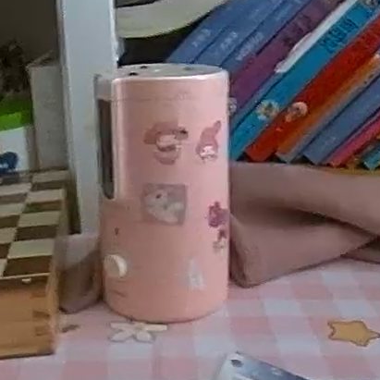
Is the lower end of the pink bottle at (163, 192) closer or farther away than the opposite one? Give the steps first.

Ends: lower (167, 322); upper (159, 64)
Axis, upper to lower (right, down, forward): [0.01, 0.96, 0.28]
Result: farther away

